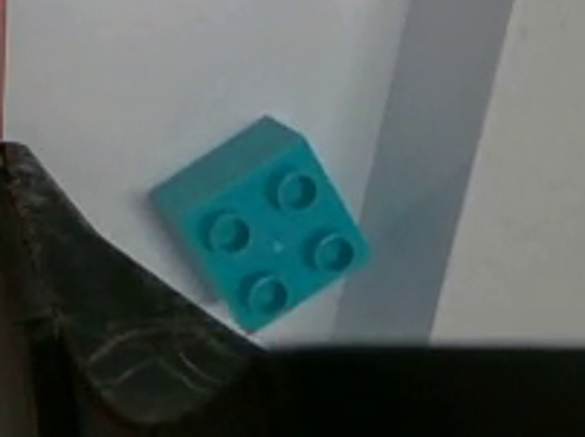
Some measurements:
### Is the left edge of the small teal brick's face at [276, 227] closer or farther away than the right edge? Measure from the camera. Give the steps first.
Normal (right, down, forward): x=0.34, y=0.25, z=-0.91
Result: Closer.

